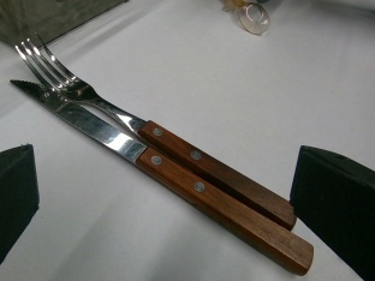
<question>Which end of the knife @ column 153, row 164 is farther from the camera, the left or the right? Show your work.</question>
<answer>Ends: right column 311, row 264; left column 14, row 76
Axis, left to right (right, down, forward): x=0.85, y=0.50, z=-0.16
Result: left</answer>
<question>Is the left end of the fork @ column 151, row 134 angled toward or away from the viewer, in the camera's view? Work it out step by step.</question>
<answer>Ends: left column 12, row 52; right column 296, row 220
Axis, right to left (right, down, forward): x=-0.85, y=-0.49, z=0.17
Result: away</answer>
